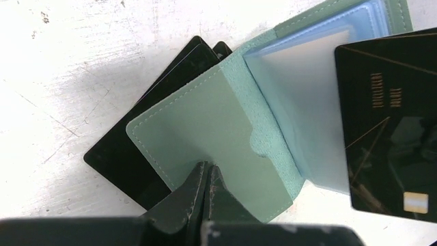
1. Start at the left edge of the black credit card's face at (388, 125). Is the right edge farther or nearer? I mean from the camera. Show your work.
Normal (right, down, forward): (-0.60, 0.41, -0.69)
Result: Nearer.
